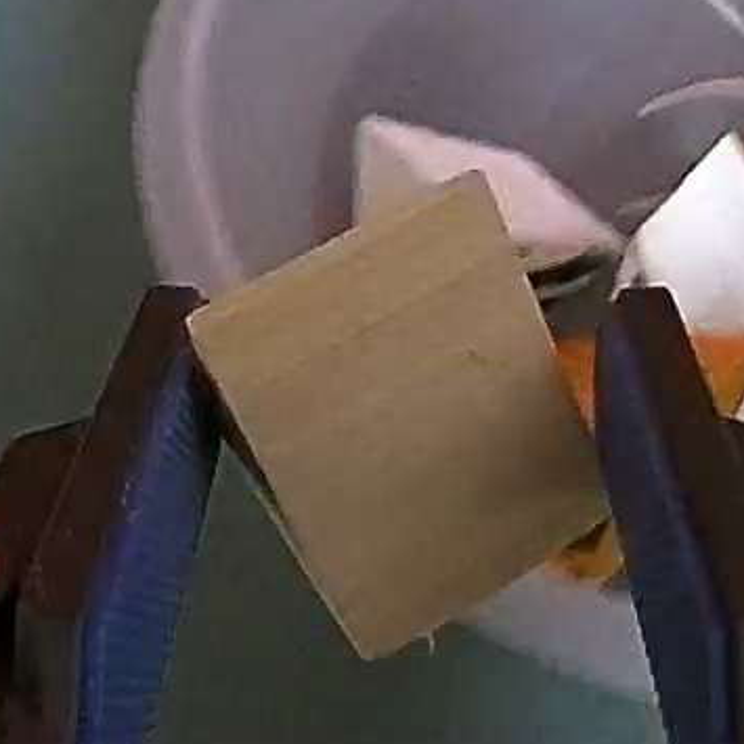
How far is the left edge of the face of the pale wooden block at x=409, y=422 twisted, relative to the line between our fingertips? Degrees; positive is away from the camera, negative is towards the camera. -14
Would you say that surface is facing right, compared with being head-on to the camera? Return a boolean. true
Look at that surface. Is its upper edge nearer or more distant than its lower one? nearer
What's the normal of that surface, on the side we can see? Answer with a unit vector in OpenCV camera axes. [0.22, 0.19, -0.96]
